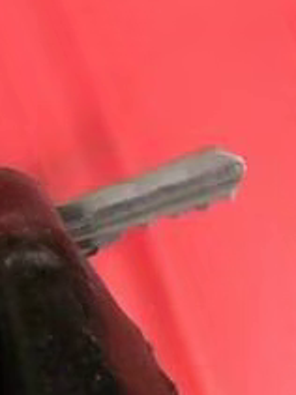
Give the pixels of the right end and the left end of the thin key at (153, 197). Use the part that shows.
(245, 163) and (66, 228)

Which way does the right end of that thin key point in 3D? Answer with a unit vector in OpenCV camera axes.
x=0.92, y=-0.35, z=0.19

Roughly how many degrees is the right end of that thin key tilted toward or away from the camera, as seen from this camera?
11° away from the camera

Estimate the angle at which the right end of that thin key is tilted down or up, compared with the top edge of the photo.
20° up

